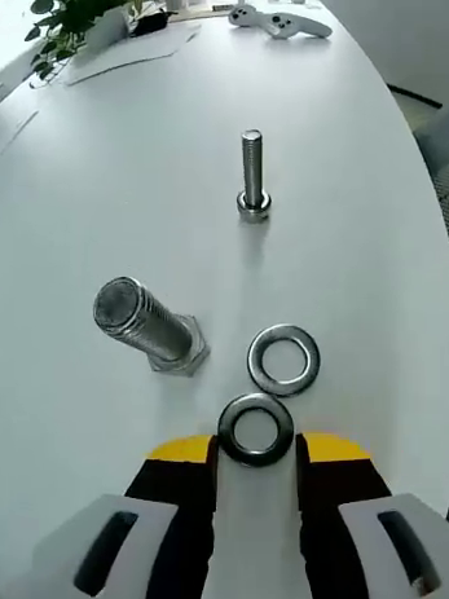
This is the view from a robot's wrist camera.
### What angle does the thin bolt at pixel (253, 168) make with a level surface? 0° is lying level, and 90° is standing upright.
89°.

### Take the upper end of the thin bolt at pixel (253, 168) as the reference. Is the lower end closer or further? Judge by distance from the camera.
Further.

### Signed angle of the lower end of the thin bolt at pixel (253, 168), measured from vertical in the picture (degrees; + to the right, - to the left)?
1

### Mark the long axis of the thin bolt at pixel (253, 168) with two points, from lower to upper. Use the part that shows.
(253, 206) and (252, 129)

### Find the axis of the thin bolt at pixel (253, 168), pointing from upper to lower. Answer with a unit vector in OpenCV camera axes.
(0.11, 0.33, 0.94)

